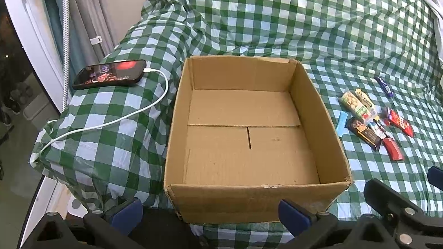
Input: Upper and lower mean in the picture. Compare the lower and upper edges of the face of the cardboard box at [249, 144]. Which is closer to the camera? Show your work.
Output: Normal (right, down, forward): [0.01, -0.68, -0.74]
Result: lower
